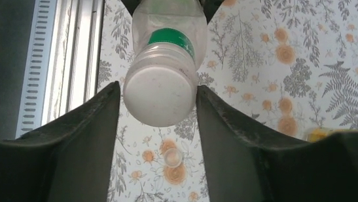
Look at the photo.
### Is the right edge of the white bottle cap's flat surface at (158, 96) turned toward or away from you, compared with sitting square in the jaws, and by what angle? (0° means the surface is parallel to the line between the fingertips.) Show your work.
Normal (right, down, forward): (0.04, 0.53, -0.85)
Line between the fingertips: (1.00, 0.00, 0.07)
Result: toward me by 1°

